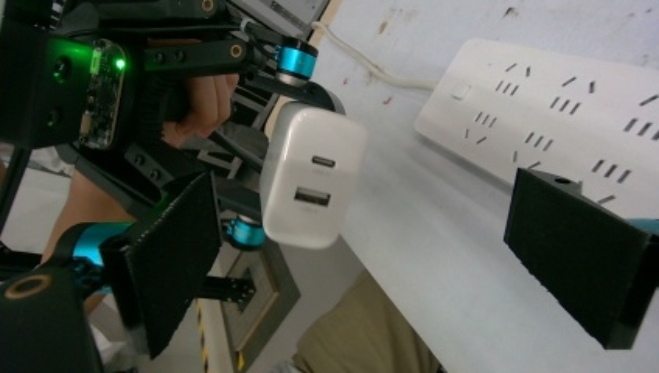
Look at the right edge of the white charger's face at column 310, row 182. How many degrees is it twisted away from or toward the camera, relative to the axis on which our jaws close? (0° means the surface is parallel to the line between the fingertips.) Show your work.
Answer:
Normal (right, down, forward): (0.10, 0.27, -0.96)
Line between the fingertips: (1.00, 0.01, 0.01)
Result: away from the camera by 6°
